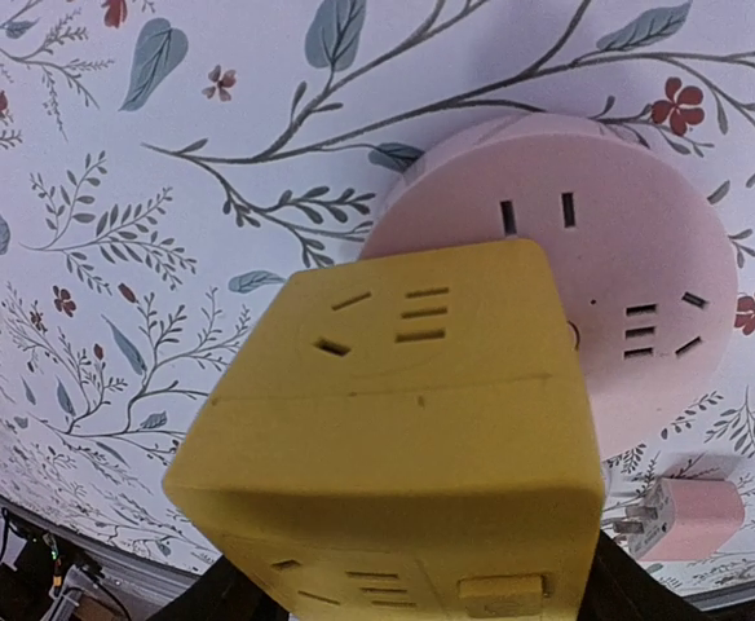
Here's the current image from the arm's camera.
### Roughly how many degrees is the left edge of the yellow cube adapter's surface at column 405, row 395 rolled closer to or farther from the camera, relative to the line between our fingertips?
10° farther.

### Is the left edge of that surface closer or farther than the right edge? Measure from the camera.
Farther.

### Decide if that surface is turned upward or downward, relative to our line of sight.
Up.

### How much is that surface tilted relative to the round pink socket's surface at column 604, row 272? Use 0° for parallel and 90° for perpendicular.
85°.

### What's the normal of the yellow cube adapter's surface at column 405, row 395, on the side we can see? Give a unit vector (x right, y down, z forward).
x=-0.24, y=-0.81, z=-0.53

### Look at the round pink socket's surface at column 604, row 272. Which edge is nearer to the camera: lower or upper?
Upper.

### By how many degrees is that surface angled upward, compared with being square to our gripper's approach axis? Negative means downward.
-6

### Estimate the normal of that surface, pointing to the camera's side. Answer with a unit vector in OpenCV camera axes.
x=-0.19, y=0.51, z=-0.84

